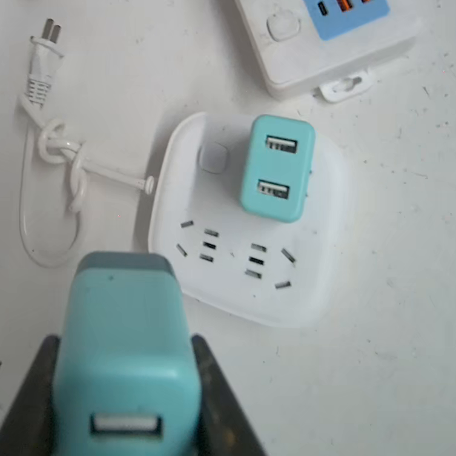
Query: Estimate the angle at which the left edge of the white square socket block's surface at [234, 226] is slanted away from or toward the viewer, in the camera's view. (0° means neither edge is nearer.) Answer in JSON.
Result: {"direction": "away", "degrees": 10}
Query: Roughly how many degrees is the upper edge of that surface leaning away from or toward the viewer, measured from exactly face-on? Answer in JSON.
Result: {"direction": "toward", "degrees": 2}
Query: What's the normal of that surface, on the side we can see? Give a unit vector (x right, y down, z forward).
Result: (-0.19, 0.03, -0.98)
